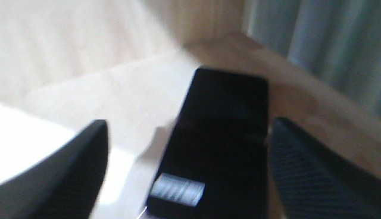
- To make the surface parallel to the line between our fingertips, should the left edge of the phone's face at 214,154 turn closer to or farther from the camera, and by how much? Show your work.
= Normal (right, down, forward): x=0.03, y=-0.75, z=-0.67
Line between the fingertips: x=1.00, y=0.02, z=0.02
Result: 0 deg
